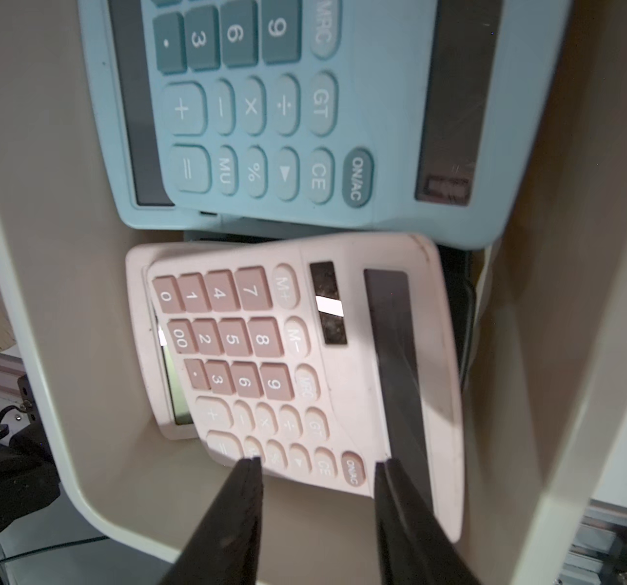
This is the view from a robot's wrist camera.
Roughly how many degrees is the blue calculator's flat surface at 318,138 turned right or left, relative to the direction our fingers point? 27° left
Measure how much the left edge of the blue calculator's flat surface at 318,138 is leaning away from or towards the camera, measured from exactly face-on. 29° away
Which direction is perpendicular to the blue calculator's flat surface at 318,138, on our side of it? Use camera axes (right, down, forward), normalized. [-0.49, 0.32, -0.81]
